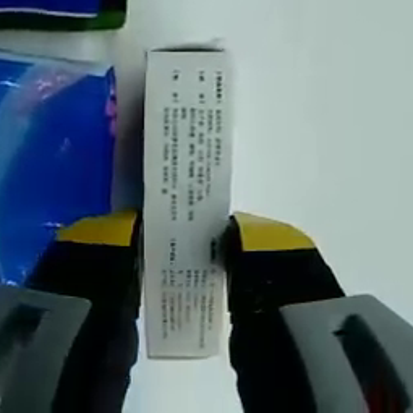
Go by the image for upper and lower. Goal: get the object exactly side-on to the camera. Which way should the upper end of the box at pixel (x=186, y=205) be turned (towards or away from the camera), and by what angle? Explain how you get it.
Ends: upper (x=187, y=49); lower (x=185, y=358)
Axis, lower to upper (right, down, forward): [-0.01, -1.00, -0.03]
Result: turn it 2° away from the camera
